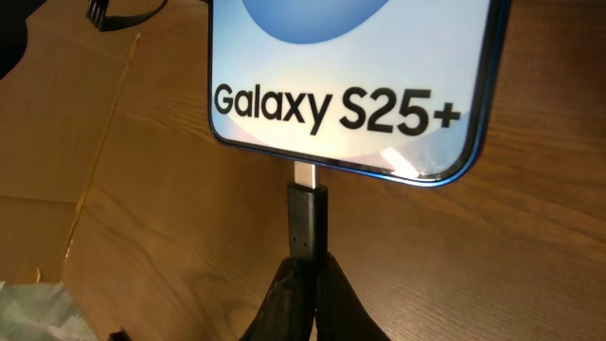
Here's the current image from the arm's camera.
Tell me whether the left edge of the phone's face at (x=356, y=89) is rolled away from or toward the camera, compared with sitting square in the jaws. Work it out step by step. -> Normal (right, down, forward): (-0.48, 0.11, -0.87)
Line between the fingertips: (1.00, 0.01, 0.00)
Result: Away from the camera
